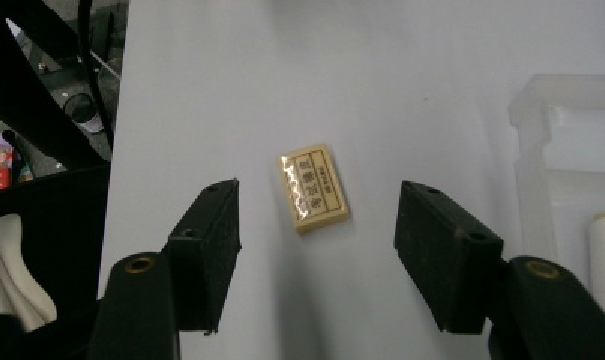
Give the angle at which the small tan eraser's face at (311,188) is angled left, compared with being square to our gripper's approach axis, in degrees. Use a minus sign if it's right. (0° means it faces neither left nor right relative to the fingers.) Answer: 12
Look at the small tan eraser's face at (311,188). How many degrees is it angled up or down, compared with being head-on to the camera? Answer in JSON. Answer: {"direction": "up", "degrees": 18}
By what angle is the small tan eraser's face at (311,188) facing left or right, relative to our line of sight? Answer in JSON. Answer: {"direction": "left", "degrees": 5}
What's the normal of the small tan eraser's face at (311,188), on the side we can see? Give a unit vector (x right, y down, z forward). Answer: (-0.11, -0.33, -0.94)
